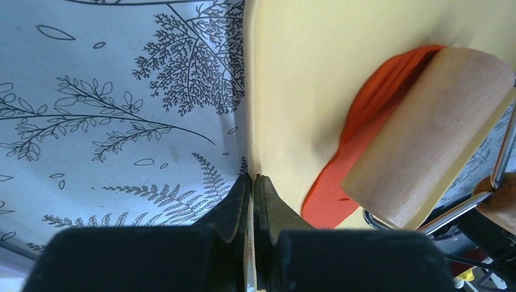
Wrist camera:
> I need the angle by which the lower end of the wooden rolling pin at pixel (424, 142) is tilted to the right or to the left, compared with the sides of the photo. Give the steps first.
Ends: lower (372, 214); upper (488, 54)
Result: 36° to the left
